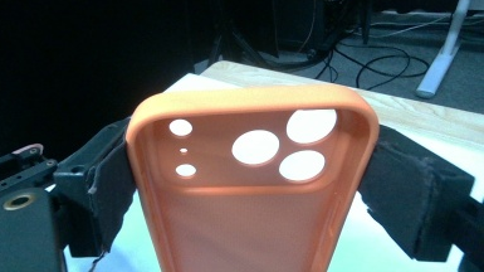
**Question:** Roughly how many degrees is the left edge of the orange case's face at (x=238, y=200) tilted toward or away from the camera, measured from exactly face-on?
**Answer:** 3° toward the camera

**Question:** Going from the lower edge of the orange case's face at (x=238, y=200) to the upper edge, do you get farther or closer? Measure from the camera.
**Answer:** closer

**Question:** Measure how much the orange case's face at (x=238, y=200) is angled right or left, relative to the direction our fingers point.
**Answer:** 2° left

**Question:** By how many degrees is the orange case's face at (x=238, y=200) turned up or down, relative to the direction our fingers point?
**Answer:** 8° down

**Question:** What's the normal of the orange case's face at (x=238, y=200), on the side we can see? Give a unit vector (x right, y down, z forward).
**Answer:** x=0.06, y=0.48, z=-0.87

